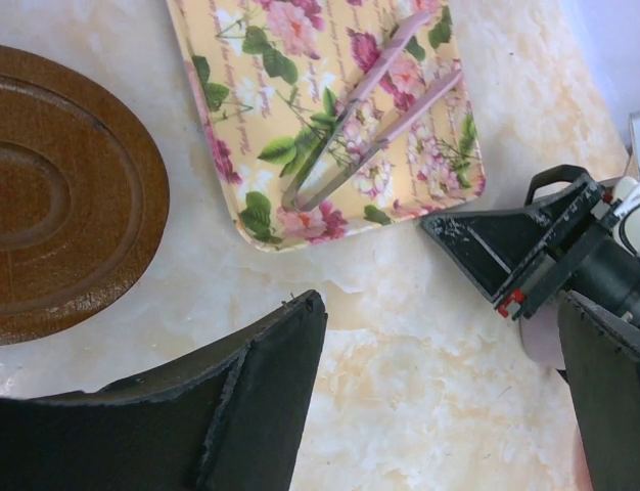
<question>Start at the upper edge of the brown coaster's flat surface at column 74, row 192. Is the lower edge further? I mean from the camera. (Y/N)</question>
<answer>N</answer>
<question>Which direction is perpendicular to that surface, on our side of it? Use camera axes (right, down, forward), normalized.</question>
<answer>[0.48, -0.11, -0.87]</answer>
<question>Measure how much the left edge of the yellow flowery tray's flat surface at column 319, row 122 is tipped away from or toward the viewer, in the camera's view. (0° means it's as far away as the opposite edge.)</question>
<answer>Toward the viewer by 32°.</answer>
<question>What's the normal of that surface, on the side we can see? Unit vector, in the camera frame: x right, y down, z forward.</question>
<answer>[0.50, -0.07, -0.86]</answer>
